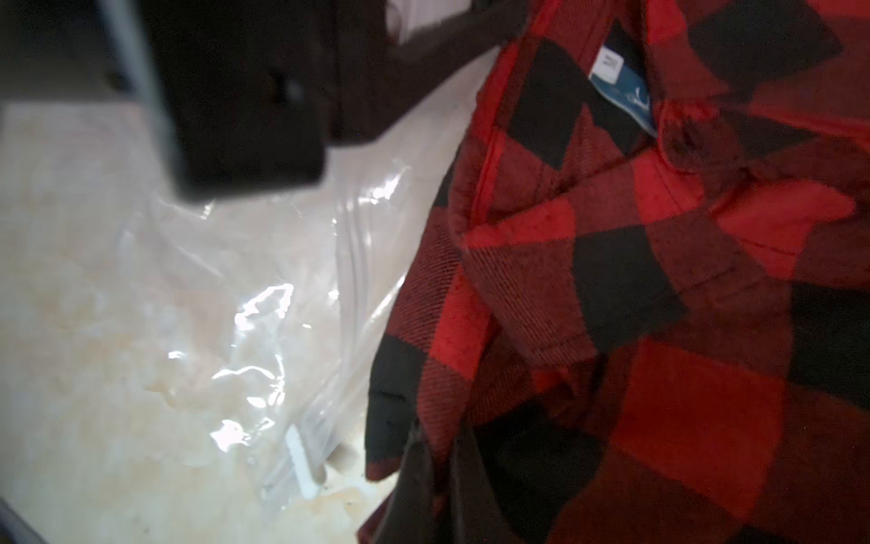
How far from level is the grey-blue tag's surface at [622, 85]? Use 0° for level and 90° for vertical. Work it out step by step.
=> Normal (right, down, forward): x=0.07, y=-0.01, z=-1.00
Up: x=-0.26, y=-0.15, z=-0.95
Result: 21 deg.
